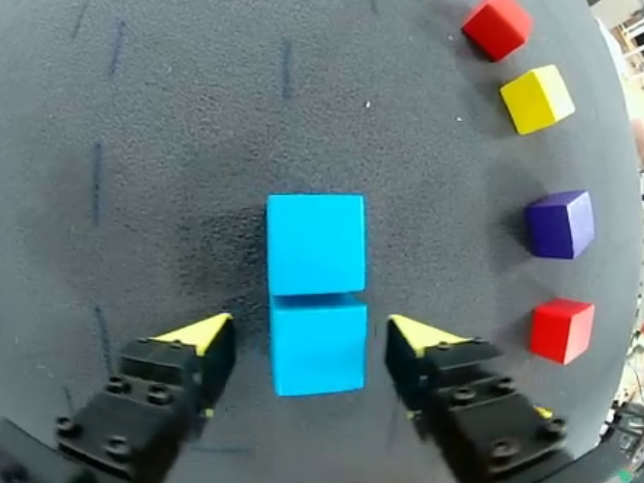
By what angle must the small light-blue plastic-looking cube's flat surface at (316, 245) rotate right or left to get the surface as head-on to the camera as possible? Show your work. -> Normal (right, down, forward): x=0.18, y=0.03, z=-0.98
Result: turn it 9 degrees left
